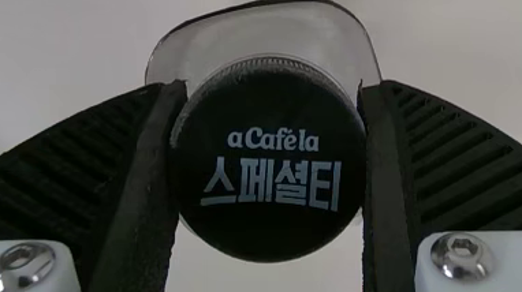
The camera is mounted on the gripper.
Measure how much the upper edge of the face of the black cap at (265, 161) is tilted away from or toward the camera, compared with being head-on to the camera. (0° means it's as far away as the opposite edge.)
17 deg toward the camera
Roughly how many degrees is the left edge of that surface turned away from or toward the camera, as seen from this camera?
5 deg away from the camera
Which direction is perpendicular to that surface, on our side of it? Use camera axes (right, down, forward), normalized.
[-0.09, 0.27, -0.96]
